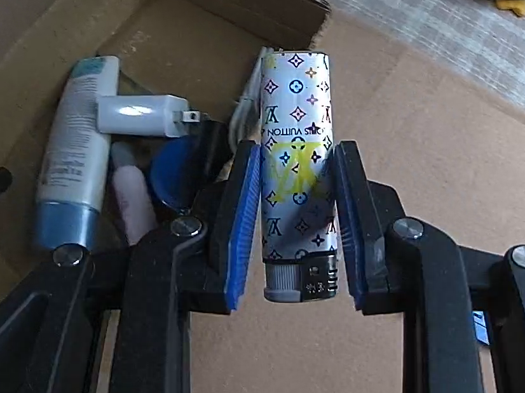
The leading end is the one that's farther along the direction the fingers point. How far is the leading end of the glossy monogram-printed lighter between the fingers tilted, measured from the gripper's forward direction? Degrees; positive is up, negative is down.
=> 52
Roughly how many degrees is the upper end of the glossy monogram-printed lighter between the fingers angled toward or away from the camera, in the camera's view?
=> Away by 6°.
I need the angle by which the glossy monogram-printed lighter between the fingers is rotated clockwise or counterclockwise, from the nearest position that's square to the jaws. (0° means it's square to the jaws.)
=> Counterclockwise by 2°.
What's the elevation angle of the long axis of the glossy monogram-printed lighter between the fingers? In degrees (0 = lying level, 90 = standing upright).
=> 11°.
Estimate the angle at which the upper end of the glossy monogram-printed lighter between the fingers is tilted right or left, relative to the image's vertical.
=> Left by 1°.
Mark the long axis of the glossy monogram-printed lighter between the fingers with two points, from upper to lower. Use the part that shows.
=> (295, 50) and (301, 302)
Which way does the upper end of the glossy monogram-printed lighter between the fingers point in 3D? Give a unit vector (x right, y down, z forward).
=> (0.00, -1.00, 0.04)
